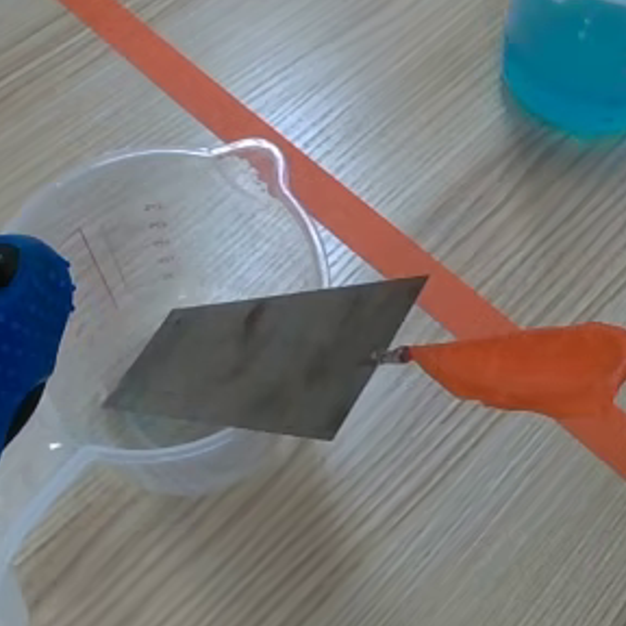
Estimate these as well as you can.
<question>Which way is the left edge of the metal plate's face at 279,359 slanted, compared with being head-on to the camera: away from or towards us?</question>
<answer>away from us</answer>
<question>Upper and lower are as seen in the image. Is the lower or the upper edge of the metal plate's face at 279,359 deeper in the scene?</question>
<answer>the upper edge</answer>
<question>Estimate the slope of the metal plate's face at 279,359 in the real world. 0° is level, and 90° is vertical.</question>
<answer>51 degrees</answer>
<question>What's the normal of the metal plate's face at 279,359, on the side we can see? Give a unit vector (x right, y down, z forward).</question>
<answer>x=-0.70, y=-0.60, z=-0.39</answer>
